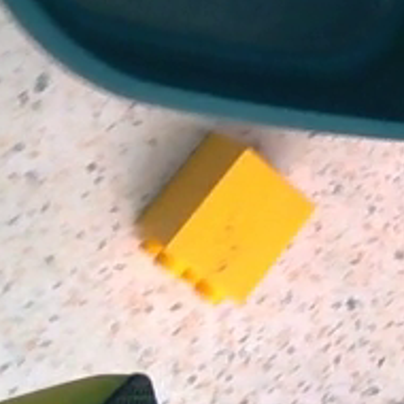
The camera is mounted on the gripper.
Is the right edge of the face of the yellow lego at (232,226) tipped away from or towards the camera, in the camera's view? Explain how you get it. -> Normal (right, down, forward): (0.33, 0.20, -0.92)
Result: away from the camera
